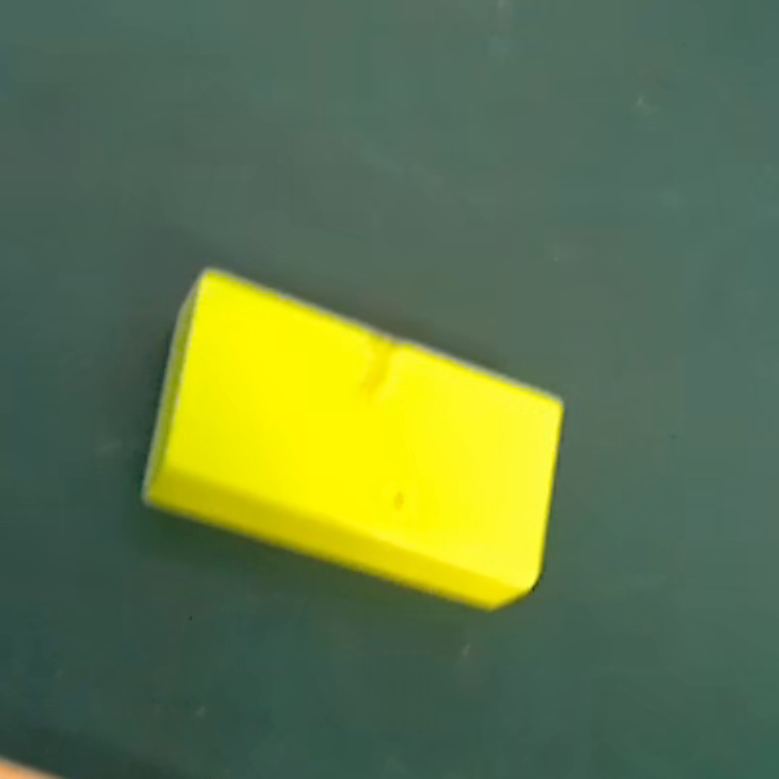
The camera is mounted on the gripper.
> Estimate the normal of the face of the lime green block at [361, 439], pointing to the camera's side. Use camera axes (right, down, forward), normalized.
x=0.31, y=-0.24, z=-0.92
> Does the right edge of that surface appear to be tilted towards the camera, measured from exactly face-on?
No.
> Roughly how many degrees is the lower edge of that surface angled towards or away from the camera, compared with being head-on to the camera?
12 deg towards.
